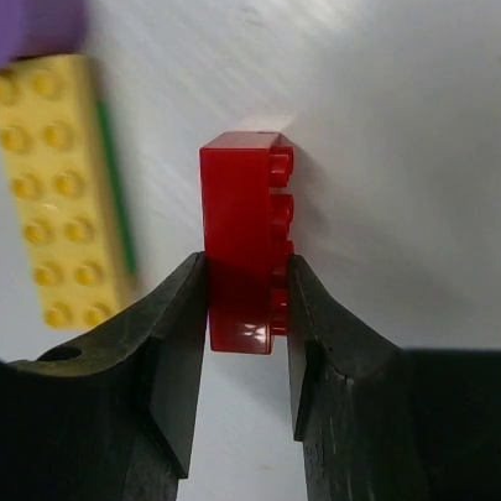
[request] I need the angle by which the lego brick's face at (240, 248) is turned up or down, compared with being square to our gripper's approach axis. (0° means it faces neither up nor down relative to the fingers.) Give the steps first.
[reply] Normal (right, down, forward): [-0.15, 0.39, -0.91]
Fingers: [0.03, -0.82, 0.57]
Result: Up by 32 degrees
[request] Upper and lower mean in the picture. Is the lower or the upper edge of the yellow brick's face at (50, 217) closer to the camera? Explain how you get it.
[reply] Normal (right, down, forward): [-0.17, 0.39, -0.91]
Result: Upper
